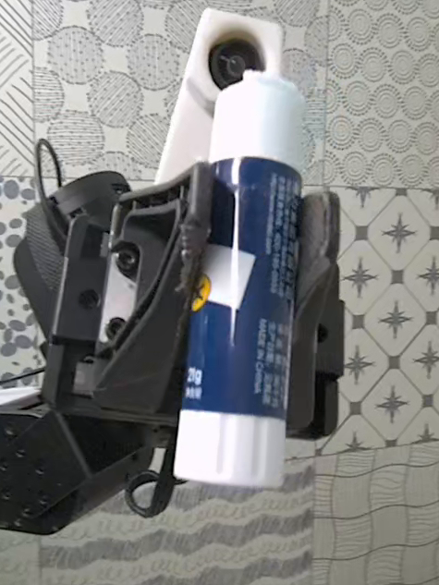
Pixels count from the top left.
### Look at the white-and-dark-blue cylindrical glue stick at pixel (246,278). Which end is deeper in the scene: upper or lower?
upper

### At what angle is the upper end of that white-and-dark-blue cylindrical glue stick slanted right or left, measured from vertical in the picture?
4° right

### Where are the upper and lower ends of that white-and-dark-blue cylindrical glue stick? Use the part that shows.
(261,72) and (232,485)

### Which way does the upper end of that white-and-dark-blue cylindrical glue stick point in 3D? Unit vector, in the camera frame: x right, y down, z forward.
[0.08, -0.97, 0.23]

